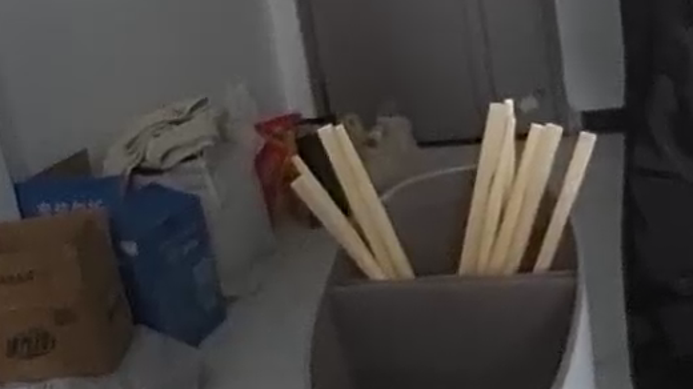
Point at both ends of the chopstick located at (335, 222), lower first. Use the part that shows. (380, 280) and (290, 164)
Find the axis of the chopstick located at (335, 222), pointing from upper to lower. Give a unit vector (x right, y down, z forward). [0.61, 0.79, 0.02]
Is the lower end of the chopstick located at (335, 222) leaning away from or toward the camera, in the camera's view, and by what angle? Away from the camera by 2°.
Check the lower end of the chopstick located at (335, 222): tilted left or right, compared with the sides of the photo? Right.
